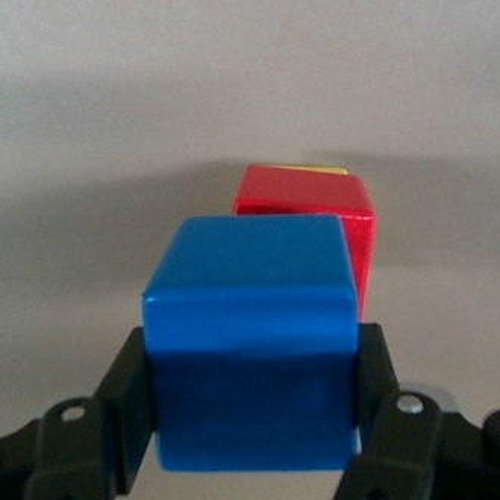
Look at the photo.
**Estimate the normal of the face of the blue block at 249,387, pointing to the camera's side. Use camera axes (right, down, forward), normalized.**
(-0.09, 0.38, -0.92)

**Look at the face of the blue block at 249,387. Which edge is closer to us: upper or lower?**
the upper edge

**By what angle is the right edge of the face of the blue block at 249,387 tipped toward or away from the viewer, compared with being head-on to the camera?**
toward the viewer by 6°

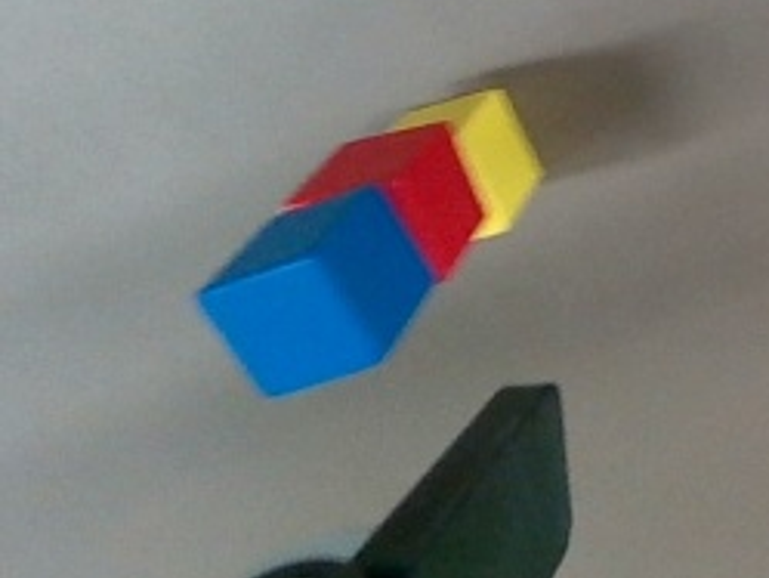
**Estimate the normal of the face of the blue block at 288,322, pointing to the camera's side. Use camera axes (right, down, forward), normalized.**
(-0.37, 0.55, -0.75)

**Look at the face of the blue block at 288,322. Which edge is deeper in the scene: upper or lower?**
the lower edge

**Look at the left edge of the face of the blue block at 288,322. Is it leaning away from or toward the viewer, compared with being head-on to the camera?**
away from the viewer

